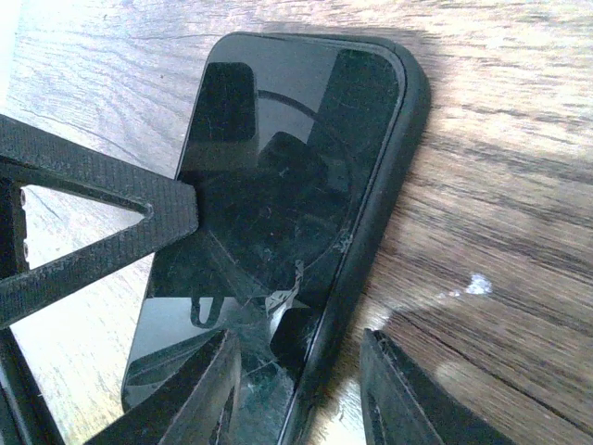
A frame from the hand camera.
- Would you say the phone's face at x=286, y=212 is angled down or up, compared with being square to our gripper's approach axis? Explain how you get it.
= Normal (right, down, forward): (-0.56, -0.07, -0.82)
Fingers: (0.01, -0.42, 0.91)
Result: up
